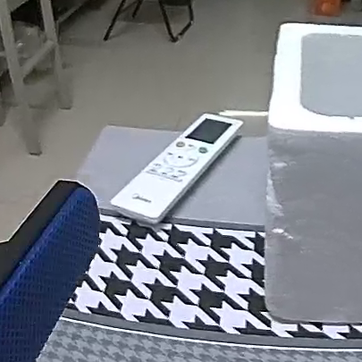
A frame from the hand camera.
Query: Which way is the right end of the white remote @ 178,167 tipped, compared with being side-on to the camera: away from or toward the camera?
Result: Away from the camera
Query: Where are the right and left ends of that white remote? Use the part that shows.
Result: 232,113 and 123,220
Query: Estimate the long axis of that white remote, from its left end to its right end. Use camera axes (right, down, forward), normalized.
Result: [0.50, -0.51, 0.70]
